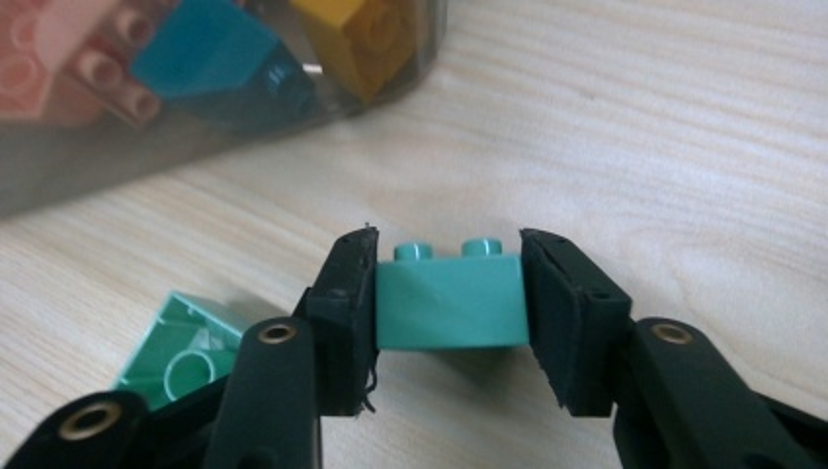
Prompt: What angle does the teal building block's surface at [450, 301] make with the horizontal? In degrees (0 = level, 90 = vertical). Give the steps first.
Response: Normal (right, down, forward): [-0.04, -0.29, -0.96]
Up: [-0.12, -0.26, -0.96]
Result: 5 degrees.

